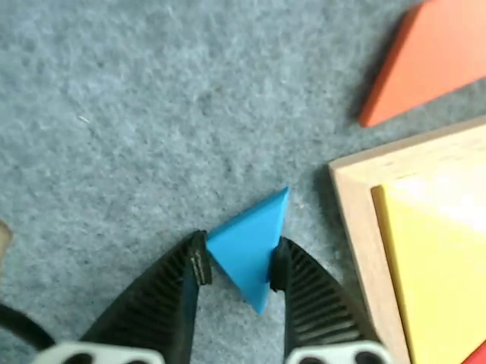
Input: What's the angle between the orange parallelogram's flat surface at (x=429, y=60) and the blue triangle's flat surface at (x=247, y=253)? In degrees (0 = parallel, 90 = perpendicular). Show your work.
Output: Normal (right, down, forward): x=-0.06, y=0.34, z=-0.94
Other normal: x=-0.02, y=0.34, z=-0.94
Result: 2°
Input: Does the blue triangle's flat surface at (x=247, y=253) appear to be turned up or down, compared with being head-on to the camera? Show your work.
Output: Normal (right, down, forward): x=-0.02, y=0.34, z=-0.94
Result: Down
